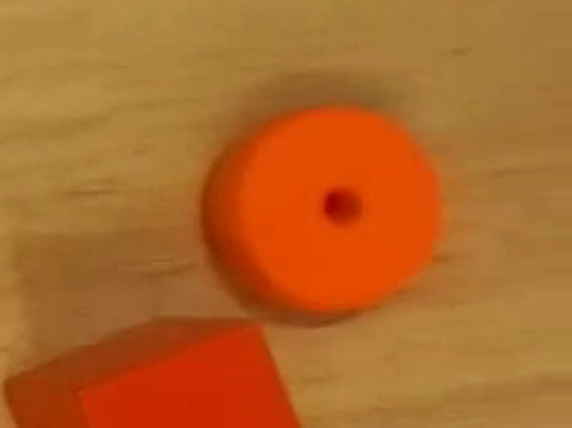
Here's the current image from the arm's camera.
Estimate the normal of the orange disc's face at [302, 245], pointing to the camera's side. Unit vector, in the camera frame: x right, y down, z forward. x=0.52, y=-0.04, z=-0.85
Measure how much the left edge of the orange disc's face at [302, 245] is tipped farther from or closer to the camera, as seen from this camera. 32 degrees closer
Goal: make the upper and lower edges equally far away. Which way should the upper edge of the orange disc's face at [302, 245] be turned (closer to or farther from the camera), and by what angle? turn it 2 degrees closer to the camera
